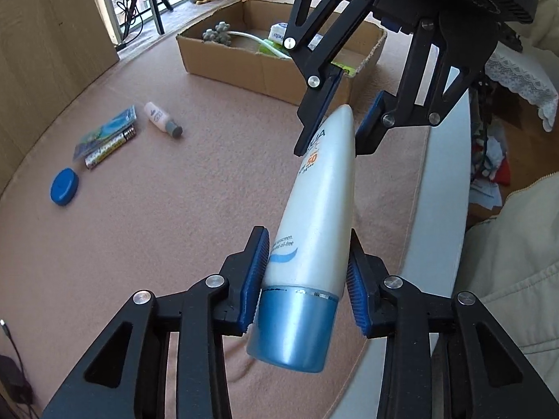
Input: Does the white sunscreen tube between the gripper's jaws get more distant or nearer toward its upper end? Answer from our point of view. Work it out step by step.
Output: Ends: upper [339, 103]; lower [282, 368]
Axis, lower to upper (right, down, forward): x=0.26, y=-0.84, z=0.48
Result: more distant
